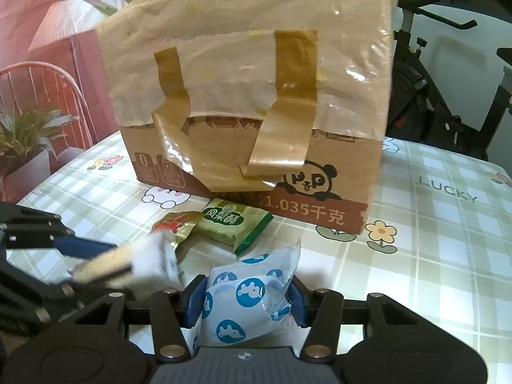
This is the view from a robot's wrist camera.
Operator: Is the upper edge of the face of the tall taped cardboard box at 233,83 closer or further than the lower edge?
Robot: closer
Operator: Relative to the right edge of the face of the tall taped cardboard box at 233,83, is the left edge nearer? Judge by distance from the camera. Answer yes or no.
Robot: no
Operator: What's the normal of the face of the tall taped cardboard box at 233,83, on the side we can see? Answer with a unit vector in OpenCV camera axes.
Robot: x=-0.43, y=0.56, z=-0.71
